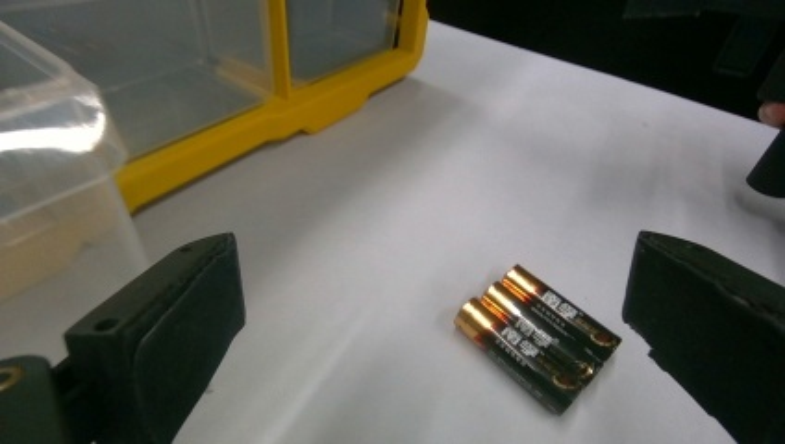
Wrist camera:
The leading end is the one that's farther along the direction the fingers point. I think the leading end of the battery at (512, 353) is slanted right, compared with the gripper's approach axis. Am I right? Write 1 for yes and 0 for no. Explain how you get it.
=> Ends: left (463, 307); right (567, 406)
Axis, right to left (right, down, forward): [-0.64, -0.58, 0.50]
Fingers: [0.00, -0.30, 0.95]
Result: 0
